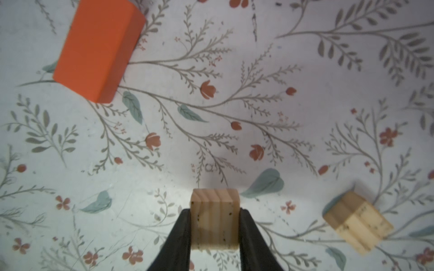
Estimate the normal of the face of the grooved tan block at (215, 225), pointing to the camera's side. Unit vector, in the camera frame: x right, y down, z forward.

[0.02, -0.02, -1.00]

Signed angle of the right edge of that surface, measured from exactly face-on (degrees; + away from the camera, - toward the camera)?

1

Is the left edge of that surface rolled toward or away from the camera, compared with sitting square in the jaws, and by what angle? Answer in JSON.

{"direction": "none", "degrees": 0}

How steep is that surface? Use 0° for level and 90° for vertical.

11 degrees

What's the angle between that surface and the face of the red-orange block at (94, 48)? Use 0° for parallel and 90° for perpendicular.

10 degrees

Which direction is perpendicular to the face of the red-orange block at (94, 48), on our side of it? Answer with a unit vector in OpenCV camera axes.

[0.00, 0.15, -0.99]

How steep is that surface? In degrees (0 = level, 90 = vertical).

1 degree

